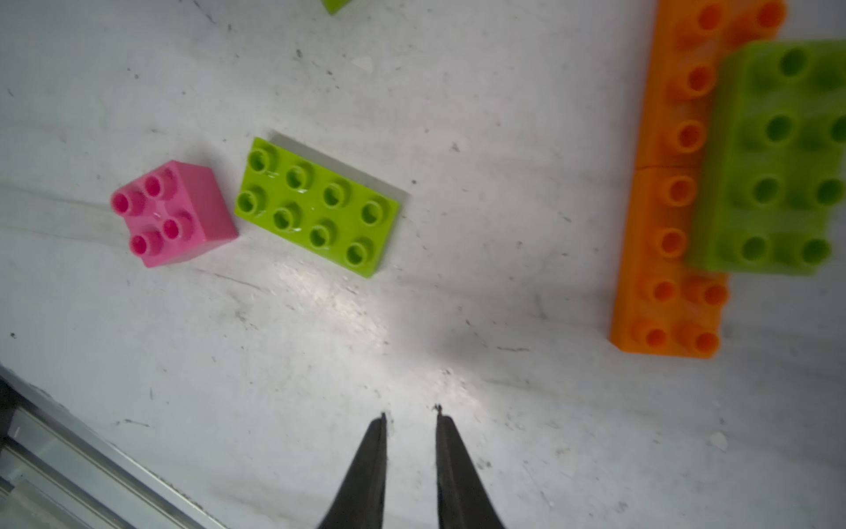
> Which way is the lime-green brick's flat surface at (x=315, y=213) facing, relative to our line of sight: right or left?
Left.
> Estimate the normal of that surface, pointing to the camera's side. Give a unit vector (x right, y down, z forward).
(-0.07, 0.13, -0.99)
